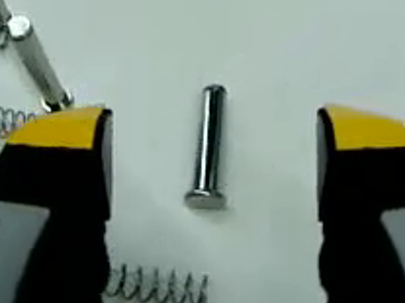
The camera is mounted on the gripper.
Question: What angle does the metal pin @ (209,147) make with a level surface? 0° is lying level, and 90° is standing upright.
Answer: 6°.

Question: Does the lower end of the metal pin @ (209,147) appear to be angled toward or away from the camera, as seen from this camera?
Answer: Toward.

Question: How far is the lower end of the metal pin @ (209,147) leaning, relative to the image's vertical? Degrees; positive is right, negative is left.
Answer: -5

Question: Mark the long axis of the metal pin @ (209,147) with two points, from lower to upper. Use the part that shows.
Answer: (204,208) and (214,84)

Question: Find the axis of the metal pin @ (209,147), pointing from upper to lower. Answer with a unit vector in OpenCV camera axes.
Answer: x=-0.08, y=0.86, z=-0.51

